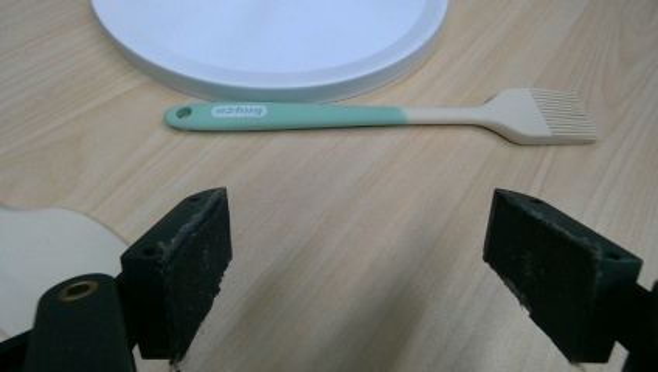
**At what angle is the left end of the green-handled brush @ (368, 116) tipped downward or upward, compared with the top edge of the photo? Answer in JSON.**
{"direction": "none", "degrees": 0}

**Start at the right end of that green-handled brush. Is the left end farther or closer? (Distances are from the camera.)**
Closer.

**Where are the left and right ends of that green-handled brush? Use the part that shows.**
(163, 118) and (603, 115)

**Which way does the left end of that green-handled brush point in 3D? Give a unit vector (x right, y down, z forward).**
[-1.00, 0.03, -0.09]

